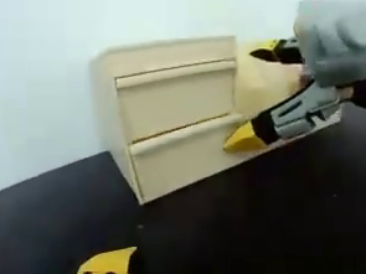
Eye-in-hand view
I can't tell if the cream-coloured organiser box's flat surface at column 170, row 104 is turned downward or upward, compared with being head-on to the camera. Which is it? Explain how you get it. Normal (right, down, forward): (0.43, 0.24, -0.87)
Result: downward
